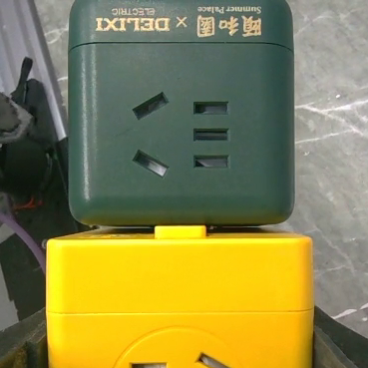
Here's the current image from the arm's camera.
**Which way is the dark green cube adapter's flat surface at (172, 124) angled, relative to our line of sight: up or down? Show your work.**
Normal (right, down, forward): [-0.04, -0.13, -0.99]
Result: Up.

